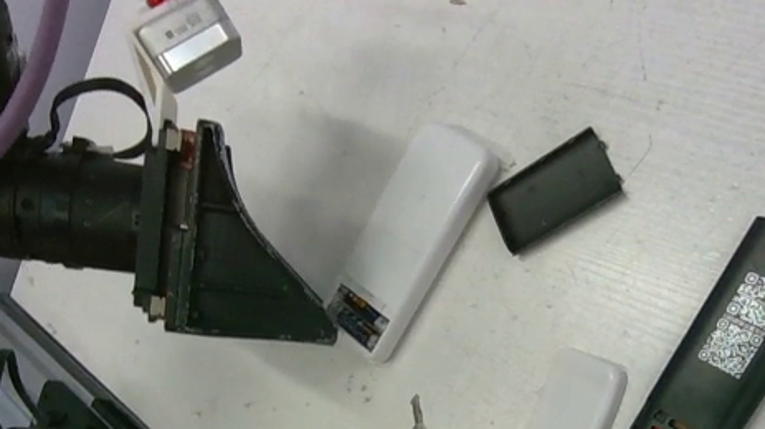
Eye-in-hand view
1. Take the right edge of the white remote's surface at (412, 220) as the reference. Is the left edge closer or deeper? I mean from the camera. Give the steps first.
Normal (right, down, forward): x=-0.60, y=-0.28, z=-0.75
Result: deeper
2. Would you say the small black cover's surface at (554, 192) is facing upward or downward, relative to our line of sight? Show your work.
Normal (right, down, forward): x=-0.58, y=-0.34, z=-0.74
Result: up
